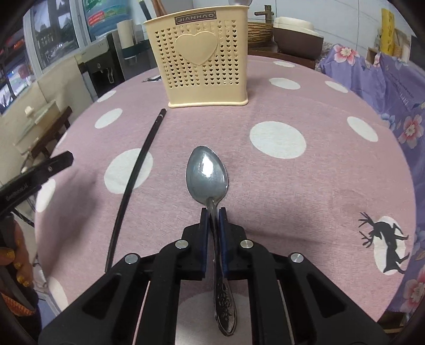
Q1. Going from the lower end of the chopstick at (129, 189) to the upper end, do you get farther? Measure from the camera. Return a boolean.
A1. True

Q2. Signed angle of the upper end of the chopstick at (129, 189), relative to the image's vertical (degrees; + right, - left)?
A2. 19

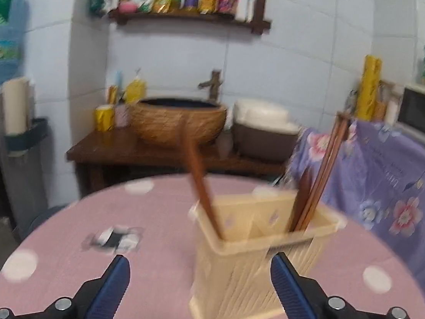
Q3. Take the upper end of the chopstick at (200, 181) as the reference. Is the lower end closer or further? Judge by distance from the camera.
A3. Further.

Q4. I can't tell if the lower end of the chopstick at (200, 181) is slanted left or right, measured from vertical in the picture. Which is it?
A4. Right.

